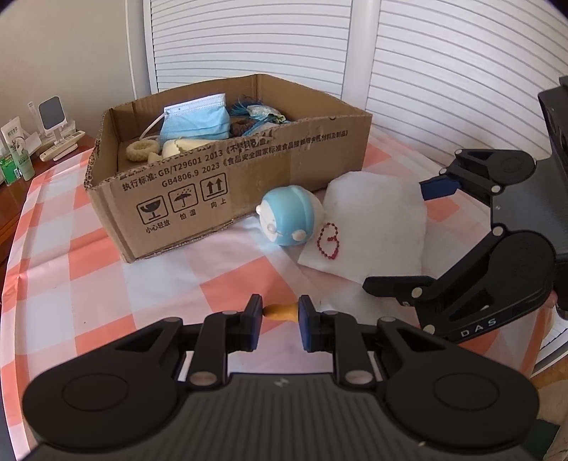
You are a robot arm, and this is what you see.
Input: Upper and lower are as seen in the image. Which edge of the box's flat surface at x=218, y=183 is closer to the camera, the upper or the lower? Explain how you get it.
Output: Normal (right, down, forward): (0.53, 0.61, -0.59)
Result: Upper.
